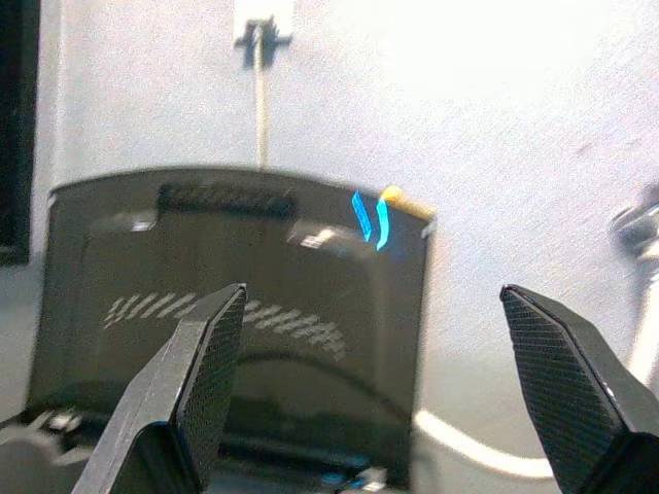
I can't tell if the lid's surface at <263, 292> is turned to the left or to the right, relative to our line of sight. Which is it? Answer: Left.
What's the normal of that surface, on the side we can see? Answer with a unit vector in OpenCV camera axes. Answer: (-0.12, 0.04, -0.99)
